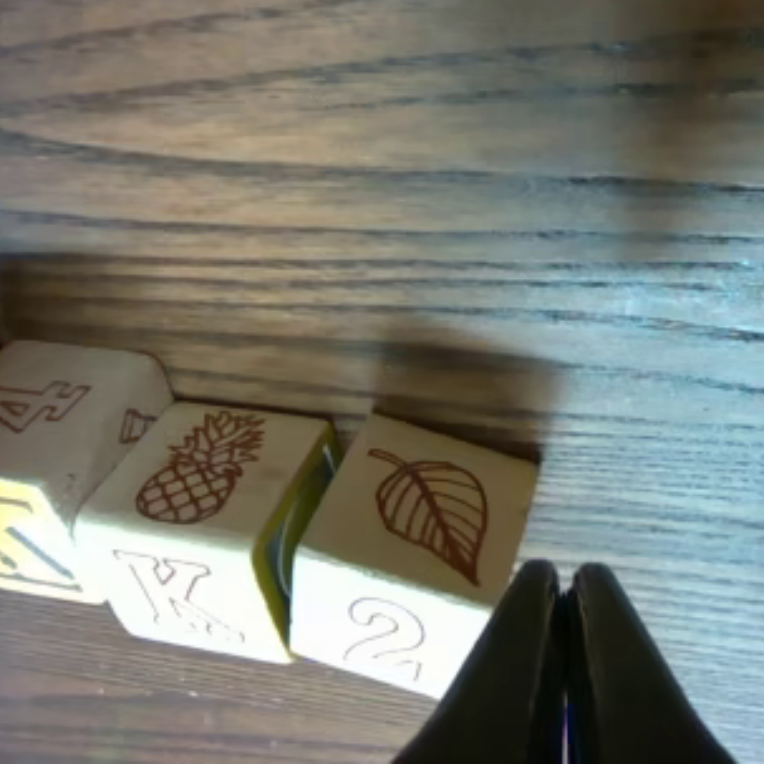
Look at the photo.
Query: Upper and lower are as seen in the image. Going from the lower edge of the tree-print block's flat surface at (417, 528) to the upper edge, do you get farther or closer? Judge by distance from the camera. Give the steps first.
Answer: Normal (right, down, forward): x=0.08, y=-0.69, z=-0.72
Result: Farther.
